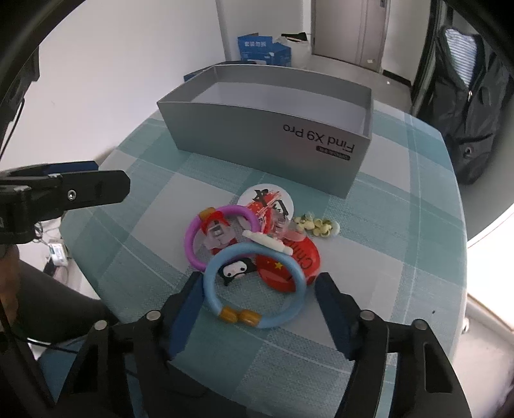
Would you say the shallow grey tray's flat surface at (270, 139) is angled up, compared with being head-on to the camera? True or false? False.
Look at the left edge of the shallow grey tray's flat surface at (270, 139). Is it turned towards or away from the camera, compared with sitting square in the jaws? Away from the camera.
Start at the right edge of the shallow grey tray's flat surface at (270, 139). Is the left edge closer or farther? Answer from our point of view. Farther.
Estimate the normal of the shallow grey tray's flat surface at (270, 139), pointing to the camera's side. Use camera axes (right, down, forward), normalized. [-0.45, 0.77, -0.45]
